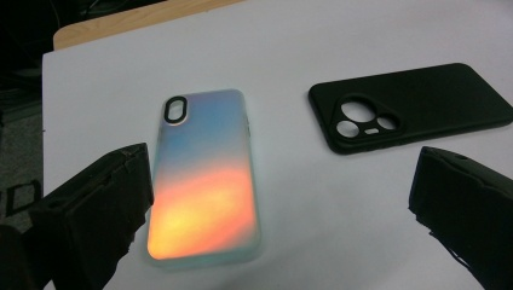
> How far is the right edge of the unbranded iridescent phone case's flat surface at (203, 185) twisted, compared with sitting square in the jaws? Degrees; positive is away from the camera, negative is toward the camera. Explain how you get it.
Normal (right, down, forward): (-0.02, -0.54, -0.84)
Line between the fingertips: (1.00, 0.00, 0.00)
Result: -1
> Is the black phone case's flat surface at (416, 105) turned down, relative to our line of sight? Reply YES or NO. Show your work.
Normal (right, down, forward): (-0.02, -0.56, -0.83)
Result: NO
